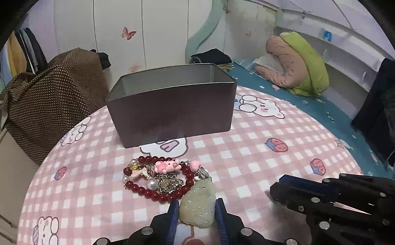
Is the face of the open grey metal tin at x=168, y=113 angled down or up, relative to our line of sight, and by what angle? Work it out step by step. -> Normal (right, down, forward): x=0.22, y=0.57, z=-0.79
Result: down by 31°
